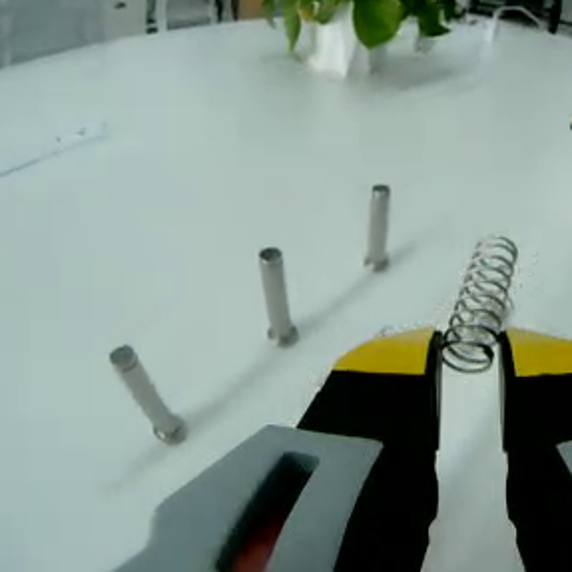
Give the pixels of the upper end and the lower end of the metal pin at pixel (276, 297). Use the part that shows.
(269, 248) and (284, 346)

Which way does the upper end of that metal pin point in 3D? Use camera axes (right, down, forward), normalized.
x=-0.06, y=-0.72, z=-0.69

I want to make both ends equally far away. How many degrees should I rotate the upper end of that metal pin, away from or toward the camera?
turn it 46 degrees away from the camera

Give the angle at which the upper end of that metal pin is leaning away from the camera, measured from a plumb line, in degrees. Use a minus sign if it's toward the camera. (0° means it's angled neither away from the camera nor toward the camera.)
-1

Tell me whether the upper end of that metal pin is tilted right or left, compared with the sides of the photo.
left

